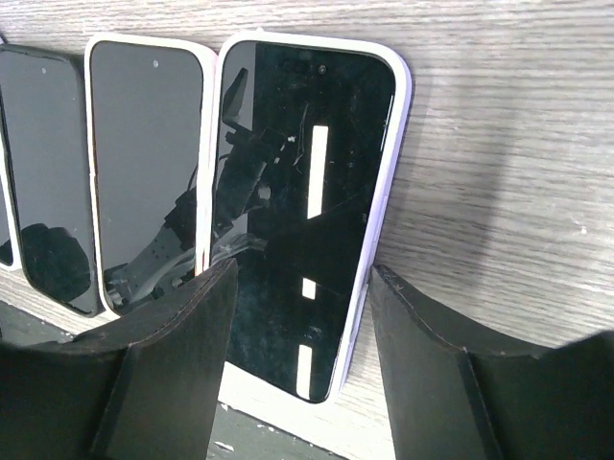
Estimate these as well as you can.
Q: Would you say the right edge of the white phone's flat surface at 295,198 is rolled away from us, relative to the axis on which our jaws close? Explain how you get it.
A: Normal (right, down, forward): x=-0.43, y=0.25, z=-0.87
Line between the fingertips: x=1.00, y=0.01, z=0.00
Result: No
